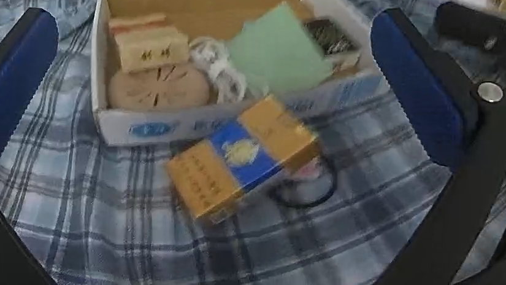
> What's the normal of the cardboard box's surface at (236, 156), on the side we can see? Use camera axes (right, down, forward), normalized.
x=-0.29, y=-0.51, z=-0.81
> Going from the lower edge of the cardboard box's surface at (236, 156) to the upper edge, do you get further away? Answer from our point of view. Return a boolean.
true
